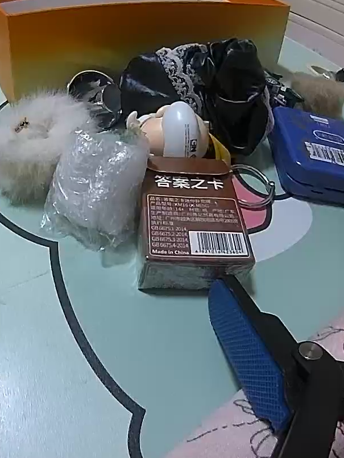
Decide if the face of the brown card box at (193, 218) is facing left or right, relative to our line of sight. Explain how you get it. Normal (right, down, forward): (0.16, -0.63, -0.76)
Result: Right
